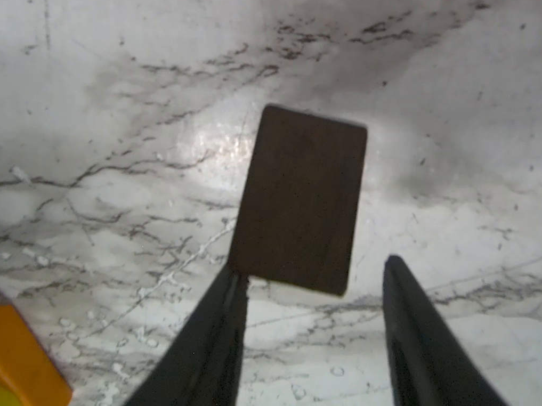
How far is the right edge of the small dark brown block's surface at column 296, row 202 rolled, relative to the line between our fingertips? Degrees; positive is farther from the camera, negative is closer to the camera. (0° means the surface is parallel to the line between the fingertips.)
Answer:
2
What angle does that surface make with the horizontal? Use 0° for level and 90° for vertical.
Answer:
44 degrees
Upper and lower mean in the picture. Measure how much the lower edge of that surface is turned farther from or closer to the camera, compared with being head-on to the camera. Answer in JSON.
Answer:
{"direction": "closer", "degrees": 1}
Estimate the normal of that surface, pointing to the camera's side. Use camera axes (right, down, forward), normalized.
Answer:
x=-0.08, y=-0.01, z=-1.00
